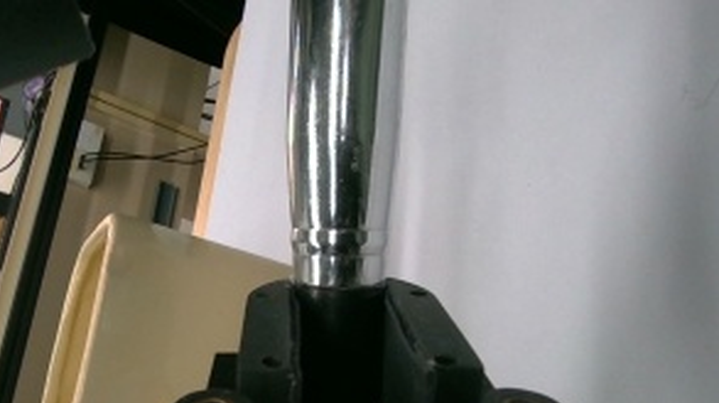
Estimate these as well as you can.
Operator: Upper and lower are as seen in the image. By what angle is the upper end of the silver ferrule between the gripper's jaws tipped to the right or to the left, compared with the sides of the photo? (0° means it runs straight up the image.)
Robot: right by 2°
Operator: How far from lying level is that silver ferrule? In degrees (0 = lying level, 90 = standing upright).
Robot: 18°
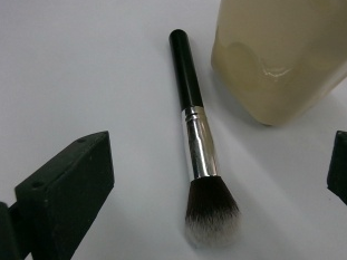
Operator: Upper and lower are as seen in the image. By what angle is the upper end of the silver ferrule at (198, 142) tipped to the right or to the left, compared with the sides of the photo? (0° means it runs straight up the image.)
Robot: left by 11°
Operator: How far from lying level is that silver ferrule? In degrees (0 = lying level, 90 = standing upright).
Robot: 4°
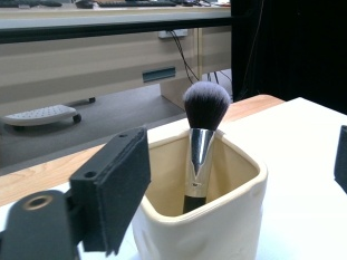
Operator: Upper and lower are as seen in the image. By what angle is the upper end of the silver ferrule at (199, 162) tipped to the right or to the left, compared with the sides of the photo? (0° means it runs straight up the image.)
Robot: right by 7°
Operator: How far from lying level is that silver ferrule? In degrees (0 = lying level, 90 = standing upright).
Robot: 59°
